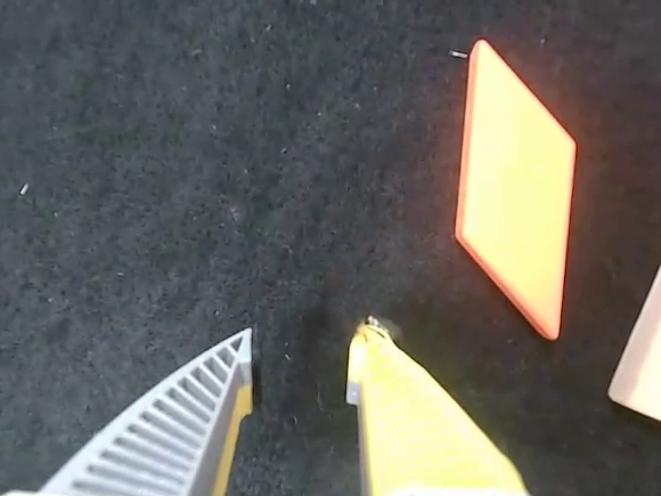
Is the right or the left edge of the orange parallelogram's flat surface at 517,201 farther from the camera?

Right.

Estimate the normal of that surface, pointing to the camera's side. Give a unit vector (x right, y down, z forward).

(0.11, -0.04, -0.99)

